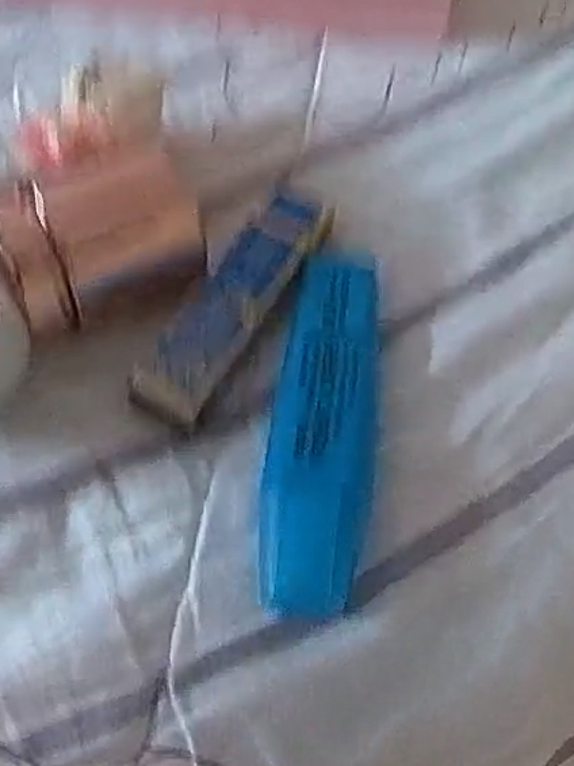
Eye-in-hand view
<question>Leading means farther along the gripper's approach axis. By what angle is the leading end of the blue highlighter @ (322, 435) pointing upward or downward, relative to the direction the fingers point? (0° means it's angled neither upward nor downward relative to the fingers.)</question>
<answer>Upward by 21 degrees</answer>
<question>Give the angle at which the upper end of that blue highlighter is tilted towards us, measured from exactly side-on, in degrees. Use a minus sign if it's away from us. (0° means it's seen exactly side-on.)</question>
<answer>-27</answer>
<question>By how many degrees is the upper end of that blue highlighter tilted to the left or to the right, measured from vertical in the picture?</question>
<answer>To the right by 7 degrees</answer>
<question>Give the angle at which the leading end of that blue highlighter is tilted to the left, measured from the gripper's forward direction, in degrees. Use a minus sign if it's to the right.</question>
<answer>-6</answer>
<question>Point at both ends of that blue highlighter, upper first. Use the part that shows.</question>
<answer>(343, 250) and (300, 617)</answer>
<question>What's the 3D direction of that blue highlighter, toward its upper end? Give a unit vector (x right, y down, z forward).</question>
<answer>(0.13, -0.87, 0.48)</answer>
